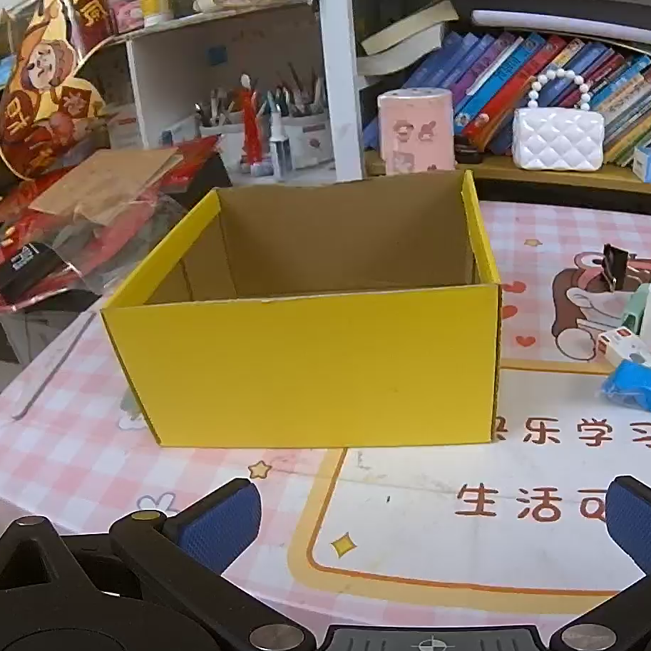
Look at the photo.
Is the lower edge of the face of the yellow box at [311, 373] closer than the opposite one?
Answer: no
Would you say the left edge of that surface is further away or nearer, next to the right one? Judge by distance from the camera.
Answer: further away
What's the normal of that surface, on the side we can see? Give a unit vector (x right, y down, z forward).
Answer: x=-0.16, y=0.54, z=-0.83
